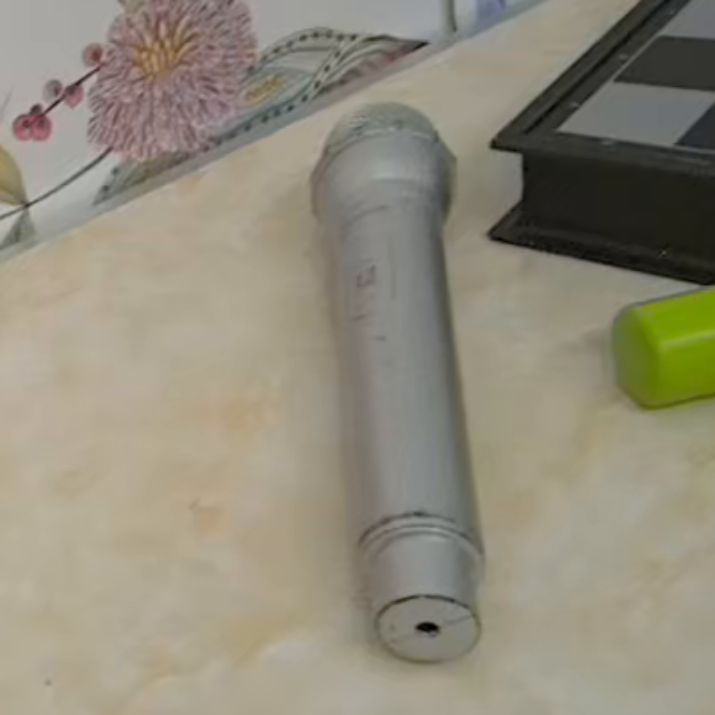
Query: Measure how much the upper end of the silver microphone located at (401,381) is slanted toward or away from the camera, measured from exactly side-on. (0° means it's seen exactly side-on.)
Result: 51° away from the camera
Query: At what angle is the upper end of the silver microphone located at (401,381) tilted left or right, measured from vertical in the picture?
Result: 6° left
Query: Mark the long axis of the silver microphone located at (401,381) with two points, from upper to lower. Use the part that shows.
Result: (373,105) and (429,660)
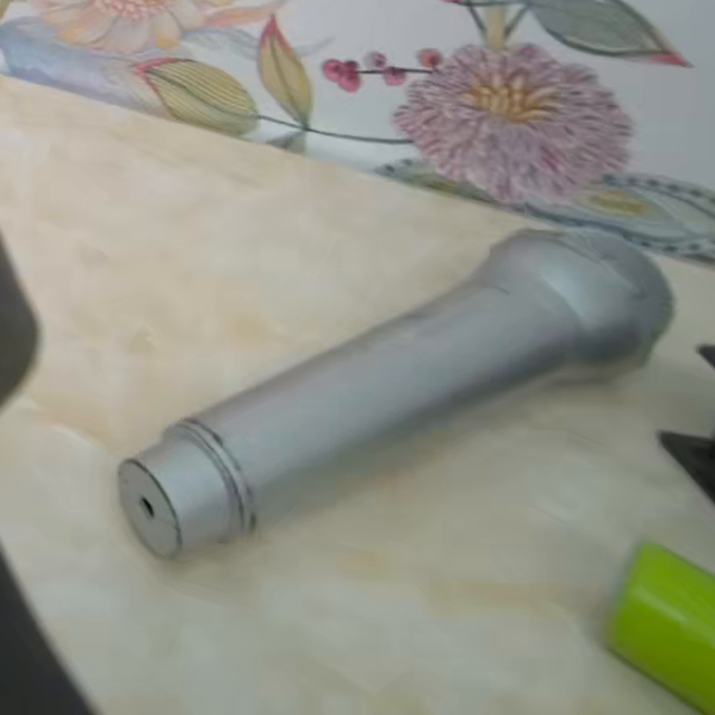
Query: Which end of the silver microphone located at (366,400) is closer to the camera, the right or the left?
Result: the left end
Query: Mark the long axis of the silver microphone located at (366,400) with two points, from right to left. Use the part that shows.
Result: (649,254) and (129,522)
